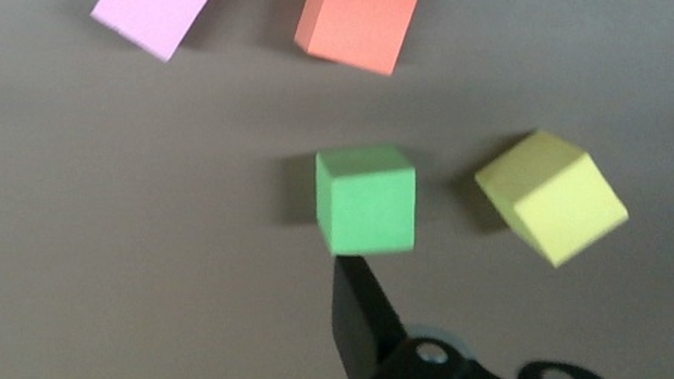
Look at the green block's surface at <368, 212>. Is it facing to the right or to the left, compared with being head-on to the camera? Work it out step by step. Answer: Normal (right, down, forward): x=0.23, y=0.38, z=-0.90
Result: To the right.
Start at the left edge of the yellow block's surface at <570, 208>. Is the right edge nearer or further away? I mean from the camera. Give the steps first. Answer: Normal (right, down, forward): x=0.20, y=0.38, z=-0.91
Result: Further away.
